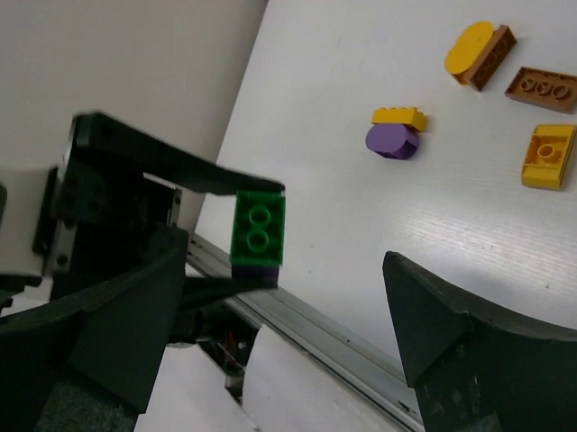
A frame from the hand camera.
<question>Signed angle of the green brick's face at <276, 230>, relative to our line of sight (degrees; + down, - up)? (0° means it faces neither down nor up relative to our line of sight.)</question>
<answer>-20</answer>
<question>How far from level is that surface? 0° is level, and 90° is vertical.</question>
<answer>53°</answer>
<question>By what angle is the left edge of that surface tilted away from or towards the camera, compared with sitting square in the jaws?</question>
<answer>towards the camera by 7°</answer>
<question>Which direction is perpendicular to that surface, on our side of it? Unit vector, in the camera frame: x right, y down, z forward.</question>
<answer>[0.09, -0.38, -0.92]</answer>
